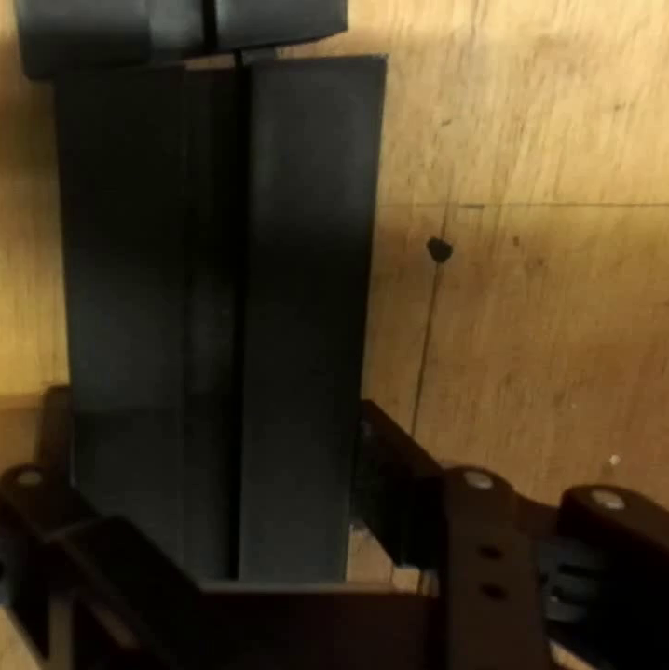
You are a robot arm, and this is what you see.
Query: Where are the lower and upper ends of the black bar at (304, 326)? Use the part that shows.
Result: (290, 587) and (319, 58)
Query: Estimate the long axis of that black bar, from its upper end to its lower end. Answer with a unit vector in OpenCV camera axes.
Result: [-0.06, 0.95, 0.30]
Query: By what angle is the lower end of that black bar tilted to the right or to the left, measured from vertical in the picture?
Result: 3° left
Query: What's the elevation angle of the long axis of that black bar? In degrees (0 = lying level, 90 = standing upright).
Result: 2°
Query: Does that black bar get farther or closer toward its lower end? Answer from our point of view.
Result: farther
